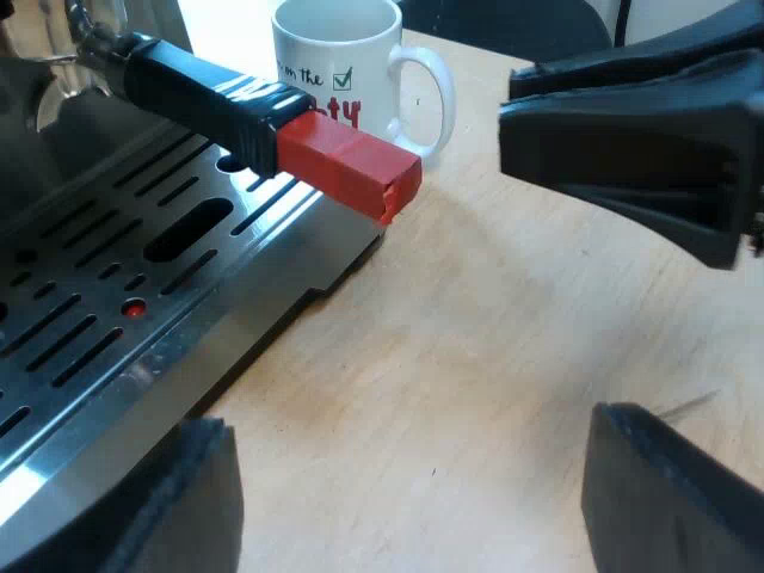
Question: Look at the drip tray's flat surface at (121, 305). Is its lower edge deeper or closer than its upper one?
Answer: closer

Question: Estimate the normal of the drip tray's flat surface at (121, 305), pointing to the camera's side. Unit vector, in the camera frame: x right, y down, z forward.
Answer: [0.00, -0.72, -0.69]

